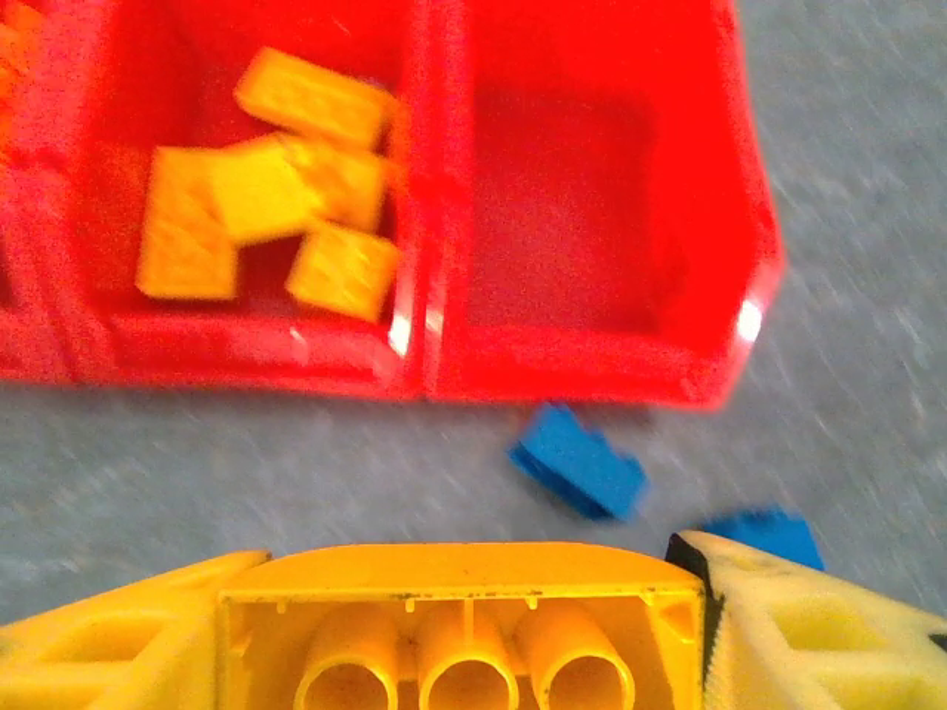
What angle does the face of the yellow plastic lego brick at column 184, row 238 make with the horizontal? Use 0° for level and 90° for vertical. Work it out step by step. Normal (right, down, forward): x=0.13, y=-0.29, z=-0.95
Up: x=0.14, y=-0.30, z=-0.94
Result: 1°
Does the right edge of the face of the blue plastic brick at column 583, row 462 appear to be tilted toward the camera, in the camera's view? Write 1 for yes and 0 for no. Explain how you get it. Normal (right, down, forward): x=0.14, y=-0.30, z=-0.94
Result: 0
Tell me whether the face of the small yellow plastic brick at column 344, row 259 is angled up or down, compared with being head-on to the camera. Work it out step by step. Normal (right, down, forward): x=0.10, y=-0.28, z=-0.95
Result: up
